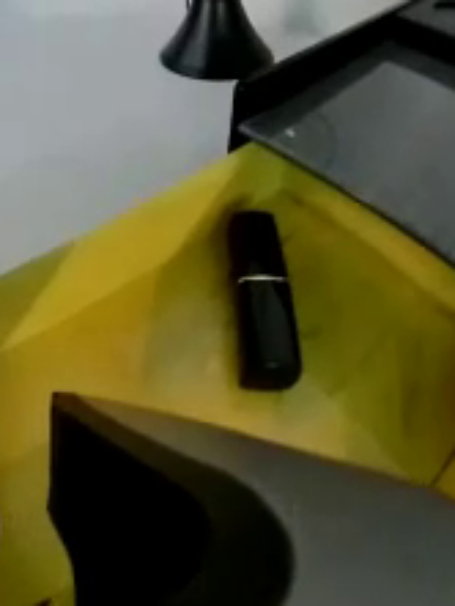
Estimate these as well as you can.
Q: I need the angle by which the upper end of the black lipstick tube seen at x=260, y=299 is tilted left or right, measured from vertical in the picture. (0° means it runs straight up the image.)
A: 7° left
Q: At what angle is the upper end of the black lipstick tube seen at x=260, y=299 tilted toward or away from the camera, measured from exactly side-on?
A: 31° away from the camera
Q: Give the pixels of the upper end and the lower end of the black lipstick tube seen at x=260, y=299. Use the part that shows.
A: x=246, y=210 and x=269, y=391
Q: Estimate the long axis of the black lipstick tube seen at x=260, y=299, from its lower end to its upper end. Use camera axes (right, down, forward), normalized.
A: x=-0.06, y=-0.86, z=0.50
